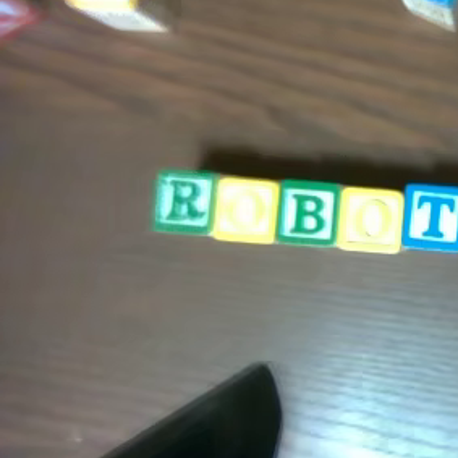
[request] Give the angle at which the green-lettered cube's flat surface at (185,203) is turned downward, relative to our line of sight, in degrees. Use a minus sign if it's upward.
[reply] -3
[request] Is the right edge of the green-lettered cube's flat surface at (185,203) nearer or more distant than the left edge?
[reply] Nearer.
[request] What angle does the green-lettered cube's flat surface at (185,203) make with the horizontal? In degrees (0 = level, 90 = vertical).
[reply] 2°.
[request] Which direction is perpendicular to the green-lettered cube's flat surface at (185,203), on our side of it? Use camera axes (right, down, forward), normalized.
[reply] (-0.50, 0.00, -0.87)
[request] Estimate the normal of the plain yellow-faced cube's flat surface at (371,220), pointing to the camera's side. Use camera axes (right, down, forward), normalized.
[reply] (-0.47, 0.01, -0.88)
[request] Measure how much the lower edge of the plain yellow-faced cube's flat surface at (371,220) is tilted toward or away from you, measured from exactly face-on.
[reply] 0°.
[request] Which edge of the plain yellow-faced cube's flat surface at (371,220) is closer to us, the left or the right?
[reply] The right edge.
